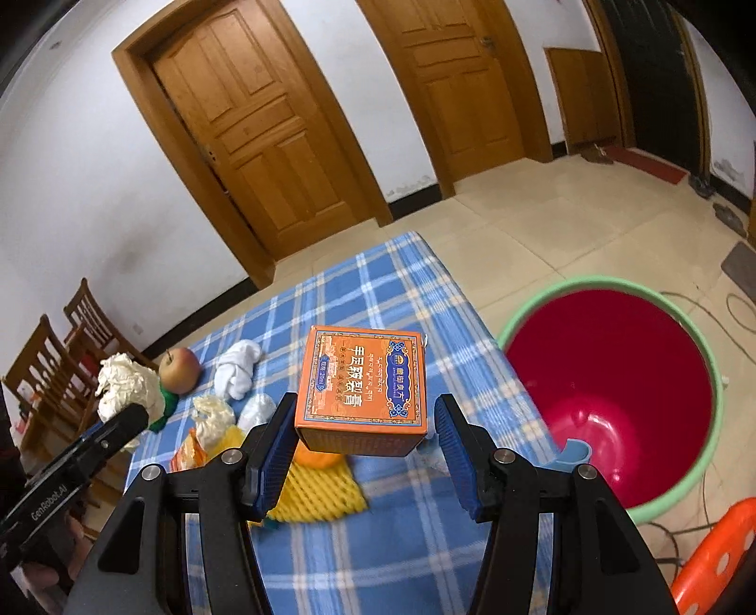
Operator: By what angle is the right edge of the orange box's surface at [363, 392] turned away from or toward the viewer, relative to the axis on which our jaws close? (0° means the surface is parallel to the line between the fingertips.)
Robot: 2° away
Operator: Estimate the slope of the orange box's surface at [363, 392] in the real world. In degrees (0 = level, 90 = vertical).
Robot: 28°
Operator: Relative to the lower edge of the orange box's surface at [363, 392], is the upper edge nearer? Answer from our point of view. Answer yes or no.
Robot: no
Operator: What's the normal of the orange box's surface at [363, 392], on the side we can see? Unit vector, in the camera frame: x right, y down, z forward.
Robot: (0.05, -0.59, -0.80)
